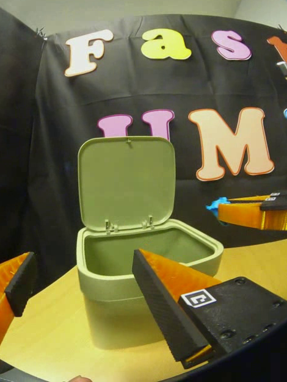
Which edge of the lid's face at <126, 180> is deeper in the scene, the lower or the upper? Lower.
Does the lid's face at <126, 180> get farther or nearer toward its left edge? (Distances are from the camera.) Nearer.
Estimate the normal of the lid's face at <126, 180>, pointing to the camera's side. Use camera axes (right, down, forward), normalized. (0.36, 0.27, -0.89)
